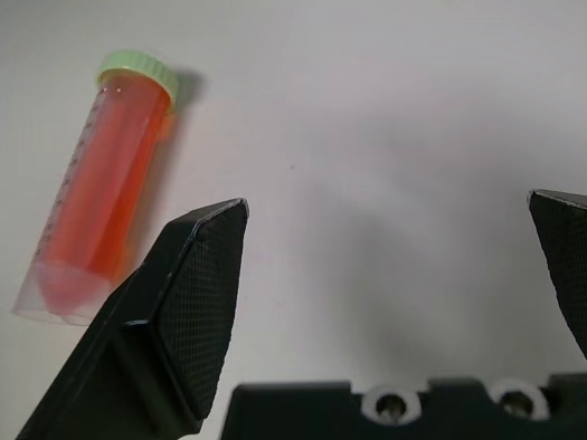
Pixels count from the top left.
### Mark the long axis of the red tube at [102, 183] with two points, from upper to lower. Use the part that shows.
[148, 54] and [54, 321]

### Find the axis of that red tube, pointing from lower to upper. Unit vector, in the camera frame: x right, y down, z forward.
(0.13, -0.92, 0.38)

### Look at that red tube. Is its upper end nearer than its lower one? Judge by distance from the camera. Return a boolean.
False

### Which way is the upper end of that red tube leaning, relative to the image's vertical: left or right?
Right

